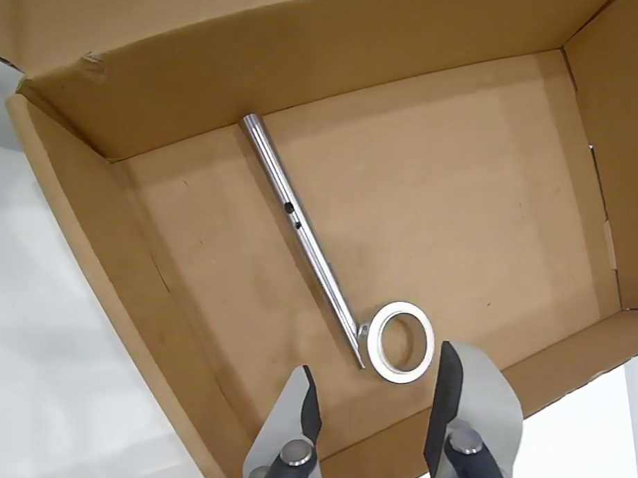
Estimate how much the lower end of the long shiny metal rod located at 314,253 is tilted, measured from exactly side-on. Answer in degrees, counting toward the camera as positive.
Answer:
7
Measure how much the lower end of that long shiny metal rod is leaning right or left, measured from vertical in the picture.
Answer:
26° right
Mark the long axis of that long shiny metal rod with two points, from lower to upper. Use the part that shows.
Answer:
368,366 and 247,115
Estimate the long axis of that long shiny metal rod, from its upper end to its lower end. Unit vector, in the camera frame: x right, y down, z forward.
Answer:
[0.41, 0.90, -0.14]
